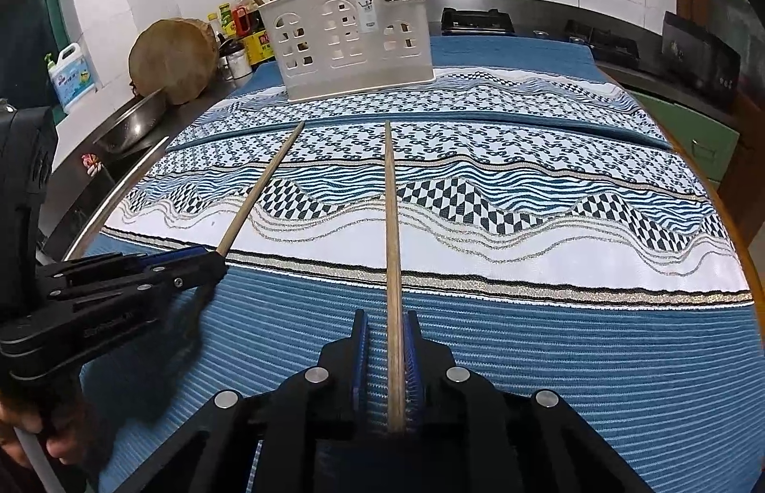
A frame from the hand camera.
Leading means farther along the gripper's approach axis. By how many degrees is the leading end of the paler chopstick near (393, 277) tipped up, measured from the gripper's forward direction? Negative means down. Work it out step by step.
Ends: upper (387, 121); lower (397, 432)
Axis, lower to upper (right, down, forward): (-0.01, -0.77, 0.64)
Fingers: (-0.01, -0.26, 0.97)
Result: 36

